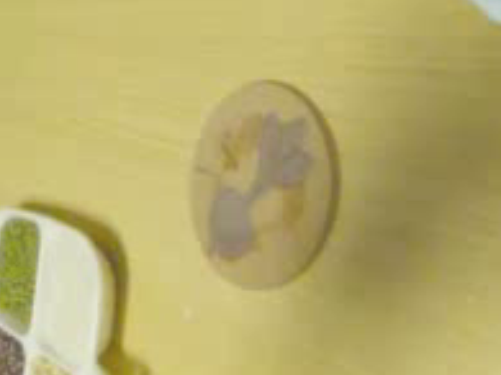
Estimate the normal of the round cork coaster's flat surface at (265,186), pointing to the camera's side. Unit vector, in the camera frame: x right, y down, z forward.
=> [-0.76, 0.00, -0.65]
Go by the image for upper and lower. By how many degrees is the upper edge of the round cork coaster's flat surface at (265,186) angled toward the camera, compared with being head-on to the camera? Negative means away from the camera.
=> 0
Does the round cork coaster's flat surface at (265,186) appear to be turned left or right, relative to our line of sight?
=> Left
